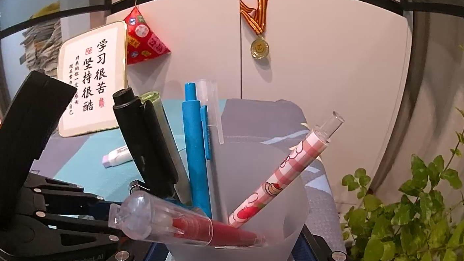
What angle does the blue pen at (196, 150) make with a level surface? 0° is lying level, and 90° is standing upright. 56 degrees
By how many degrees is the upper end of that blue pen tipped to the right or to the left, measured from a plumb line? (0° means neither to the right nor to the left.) 3 degrees to the right
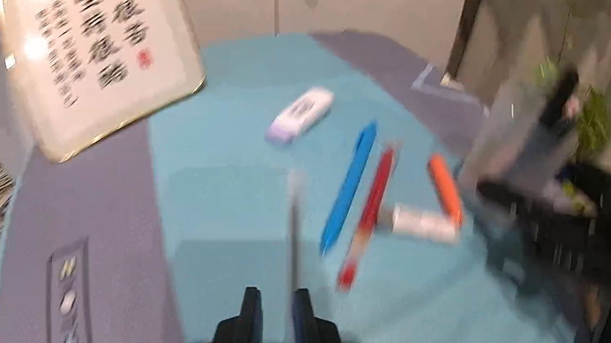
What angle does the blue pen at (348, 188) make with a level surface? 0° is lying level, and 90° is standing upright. 1 degree
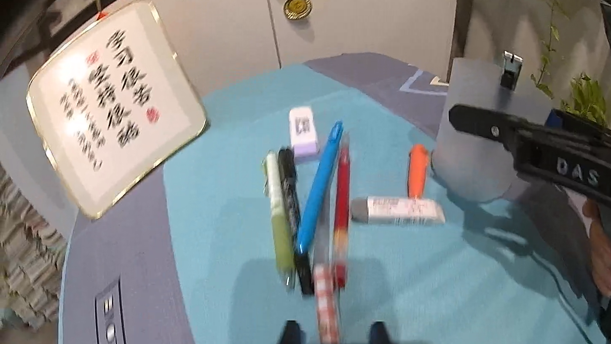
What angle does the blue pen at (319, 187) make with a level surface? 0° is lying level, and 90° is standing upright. 3 degrees
